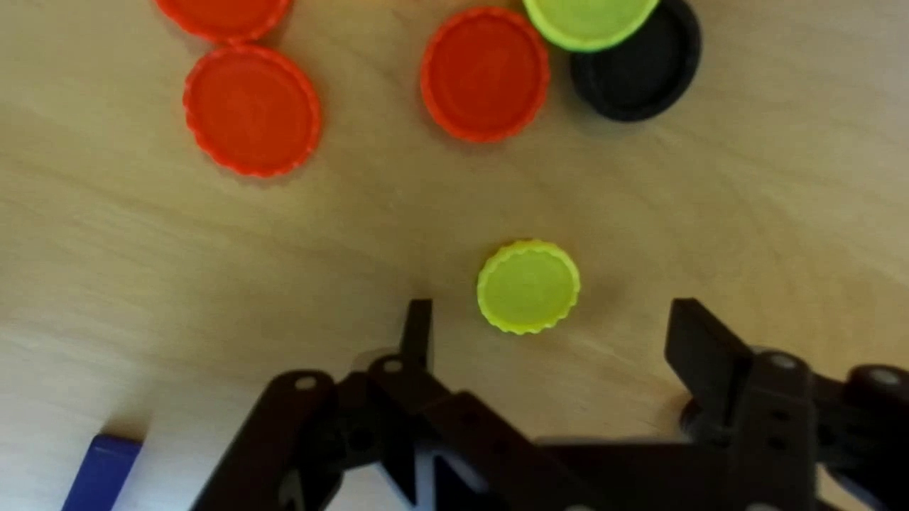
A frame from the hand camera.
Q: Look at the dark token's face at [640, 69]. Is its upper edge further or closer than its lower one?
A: closer
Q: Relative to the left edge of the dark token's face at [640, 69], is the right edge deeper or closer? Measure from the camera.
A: deeper
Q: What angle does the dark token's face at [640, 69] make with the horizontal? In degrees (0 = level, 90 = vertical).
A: 3 degrees
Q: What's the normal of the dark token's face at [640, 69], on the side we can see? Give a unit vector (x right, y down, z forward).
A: [0.08, 0.44, -0.89]
